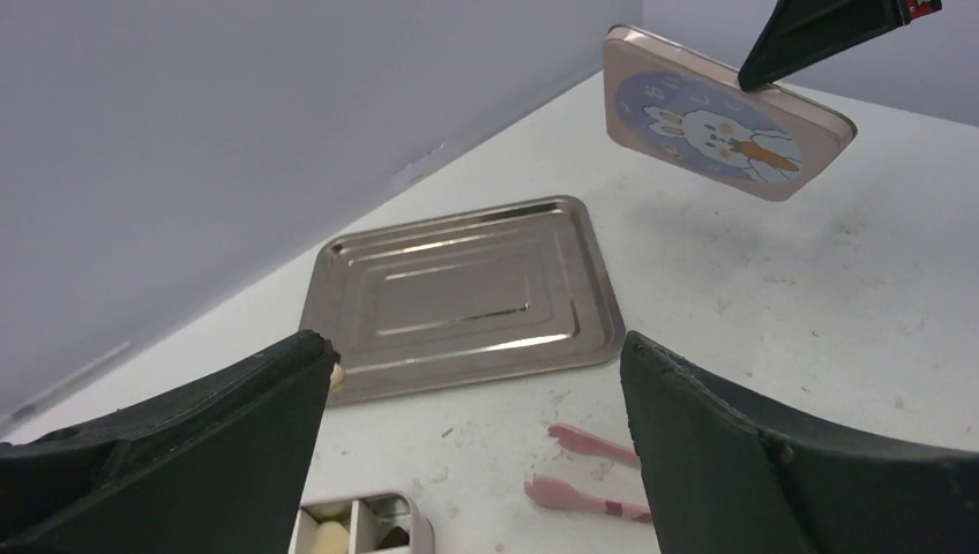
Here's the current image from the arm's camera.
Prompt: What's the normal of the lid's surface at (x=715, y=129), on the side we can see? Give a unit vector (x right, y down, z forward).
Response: (-0.50, 0.84, -0.22)

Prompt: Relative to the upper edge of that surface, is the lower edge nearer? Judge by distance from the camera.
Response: No

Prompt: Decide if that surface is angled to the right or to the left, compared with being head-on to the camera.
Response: Left

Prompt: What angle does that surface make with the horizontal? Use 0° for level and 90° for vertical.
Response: 71 degrees

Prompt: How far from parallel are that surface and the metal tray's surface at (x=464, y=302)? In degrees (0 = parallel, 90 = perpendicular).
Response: 71 degrees

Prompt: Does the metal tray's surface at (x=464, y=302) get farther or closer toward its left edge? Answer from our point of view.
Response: Farther

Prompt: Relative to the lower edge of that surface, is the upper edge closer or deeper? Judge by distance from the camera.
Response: Deeper

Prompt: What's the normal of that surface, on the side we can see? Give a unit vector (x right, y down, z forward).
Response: (-0.18, -0.68, -0.71)

